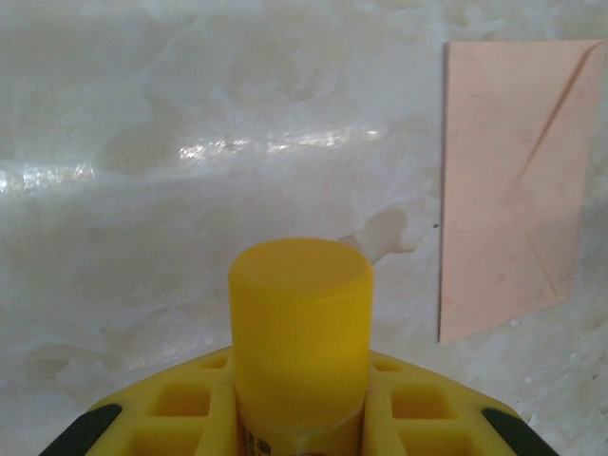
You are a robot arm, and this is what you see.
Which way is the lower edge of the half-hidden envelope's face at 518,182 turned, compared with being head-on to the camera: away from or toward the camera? away from the camera
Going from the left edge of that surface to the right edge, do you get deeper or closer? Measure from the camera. deeper
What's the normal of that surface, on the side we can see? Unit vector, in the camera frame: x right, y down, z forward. [0.39, 0.22, -0.90]
